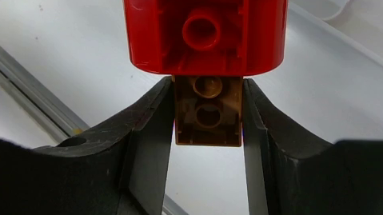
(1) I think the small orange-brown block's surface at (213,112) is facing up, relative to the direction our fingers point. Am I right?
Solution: Yes.
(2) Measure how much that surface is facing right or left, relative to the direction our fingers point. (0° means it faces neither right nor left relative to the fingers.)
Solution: 2° left.
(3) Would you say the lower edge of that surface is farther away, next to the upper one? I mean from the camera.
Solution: Yes.
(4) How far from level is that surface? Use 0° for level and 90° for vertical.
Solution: 26°.
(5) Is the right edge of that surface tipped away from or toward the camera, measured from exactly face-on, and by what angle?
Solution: 4° toward.
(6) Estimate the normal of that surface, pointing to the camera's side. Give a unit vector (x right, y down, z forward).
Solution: x=-0.12, y=0.49, z=-0.87
